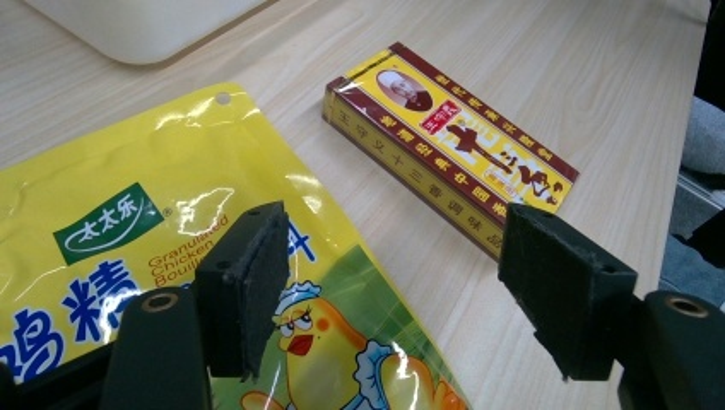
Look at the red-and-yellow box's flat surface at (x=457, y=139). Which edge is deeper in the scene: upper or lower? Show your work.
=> Normal (right, down, forward): x=0.19, y=-0.50, z=-0.84
Result: The upper edge.
